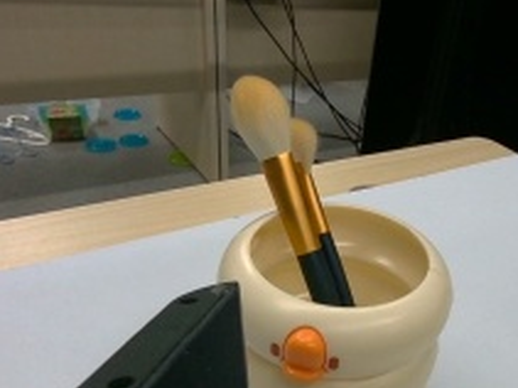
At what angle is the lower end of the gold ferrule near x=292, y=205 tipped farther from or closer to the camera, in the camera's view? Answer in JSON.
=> {"direction": "closer", "degrees": 2}
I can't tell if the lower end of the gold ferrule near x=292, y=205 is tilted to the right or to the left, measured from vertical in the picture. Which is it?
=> Right
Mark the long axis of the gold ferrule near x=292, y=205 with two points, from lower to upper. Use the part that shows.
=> x=307, y=253 and x=276, y=155
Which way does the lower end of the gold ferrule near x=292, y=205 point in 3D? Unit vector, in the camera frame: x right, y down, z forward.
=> (0.29, 0.95, -0.08)
